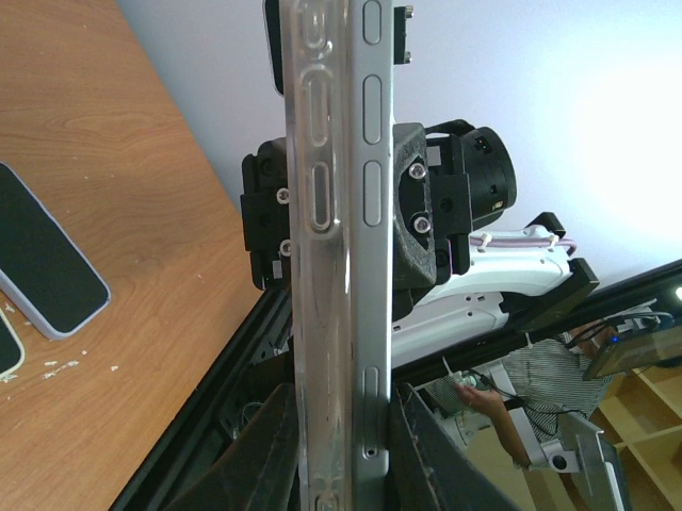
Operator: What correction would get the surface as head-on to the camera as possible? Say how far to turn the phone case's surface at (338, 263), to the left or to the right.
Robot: turn it 7 degrees right
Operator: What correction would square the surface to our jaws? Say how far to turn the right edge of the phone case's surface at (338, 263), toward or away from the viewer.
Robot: turn it 6 degrees away from the viewer
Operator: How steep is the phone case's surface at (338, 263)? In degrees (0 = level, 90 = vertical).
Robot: 86 degrees
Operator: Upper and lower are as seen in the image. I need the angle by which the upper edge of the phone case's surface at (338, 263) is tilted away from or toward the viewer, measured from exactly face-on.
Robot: 10 degrees toward
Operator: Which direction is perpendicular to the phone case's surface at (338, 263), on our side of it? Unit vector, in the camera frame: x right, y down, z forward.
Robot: x=-0.11, y=0.16, z=-0.98
